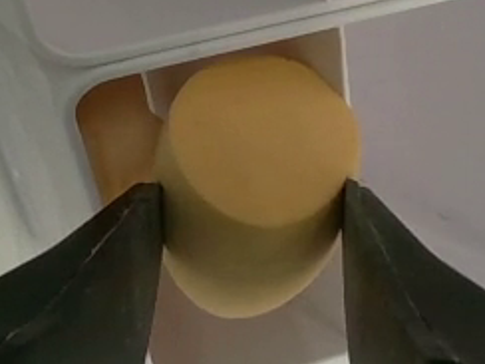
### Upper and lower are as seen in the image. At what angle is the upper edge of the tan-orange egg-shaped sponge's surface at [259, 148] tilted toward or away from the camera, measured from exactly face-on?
26 degrees away

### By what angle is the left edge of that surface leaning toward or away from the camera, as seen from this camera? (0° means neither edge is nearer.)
5 degrees toward

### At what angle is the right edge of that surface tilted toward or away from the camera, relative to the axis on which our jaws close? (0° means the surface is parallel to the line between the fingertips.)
6 degrees away

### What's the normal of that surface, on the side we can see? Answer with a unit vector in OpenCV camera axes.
x=0.06, y=-0.40, z=-0.91

